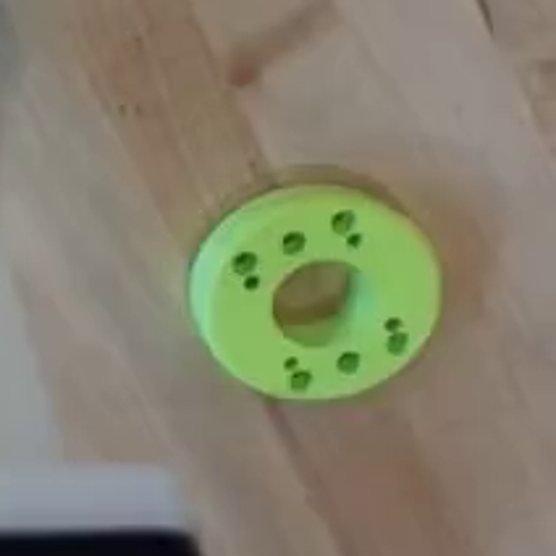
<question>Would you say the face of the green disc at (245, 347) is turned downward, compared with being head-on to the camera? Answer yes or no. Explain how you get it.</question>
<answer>Normal (right, down, forward): (0.39, 0.34, -0.86)
Result: yes</answer>
